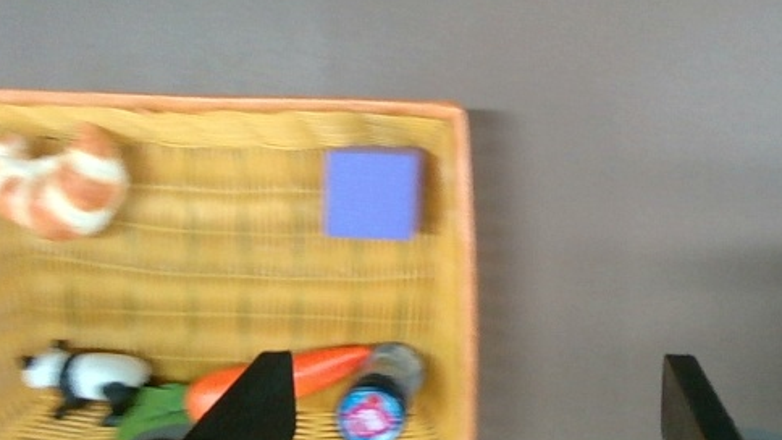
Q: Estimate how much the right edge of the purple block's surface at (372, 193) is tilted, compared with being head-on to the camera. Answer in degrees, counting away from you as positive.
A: -11
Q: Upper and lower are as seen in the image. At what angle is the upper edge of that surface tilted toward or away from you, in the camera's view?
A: 6 deg toward
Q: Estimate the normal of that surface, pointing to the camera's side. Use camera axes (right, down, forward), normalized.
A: (-0.17, 0.15, -0.97)
